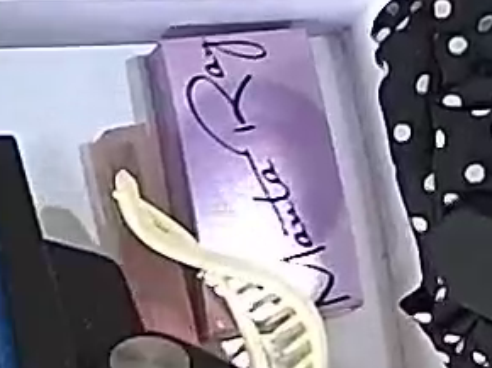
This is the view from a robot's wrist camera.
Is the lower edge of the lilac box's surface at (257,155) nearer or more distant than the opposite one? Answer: Nearer.
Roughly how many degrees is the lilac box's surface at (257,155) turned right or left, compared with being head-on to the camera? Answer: Right by 24 deg.
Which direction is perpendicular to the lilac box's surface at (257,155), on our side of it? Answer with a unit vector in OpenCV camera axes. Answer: (0.38, -0.28, -0.88)
